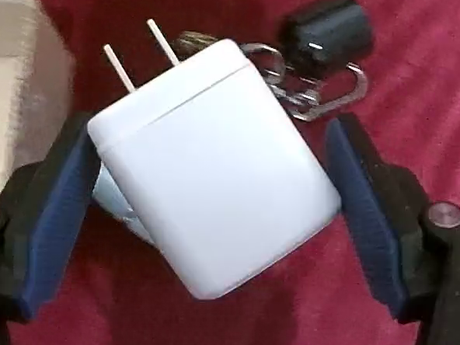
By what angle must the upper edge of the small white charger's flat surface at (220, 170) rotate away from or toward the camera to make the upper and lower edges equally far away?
turn it toward the camera by 1°
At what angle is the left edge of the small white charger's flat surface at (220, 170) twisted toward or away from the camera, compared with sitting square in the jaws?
toward the camera by 5°
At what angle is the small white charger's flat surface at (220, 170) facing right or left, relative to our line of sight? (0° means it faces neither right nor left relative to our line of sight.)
right by 5°
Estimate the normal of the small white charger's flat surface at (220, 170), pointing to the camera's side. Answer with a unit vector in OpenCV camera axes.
x=0.11, y=-0.01, z=-0.99
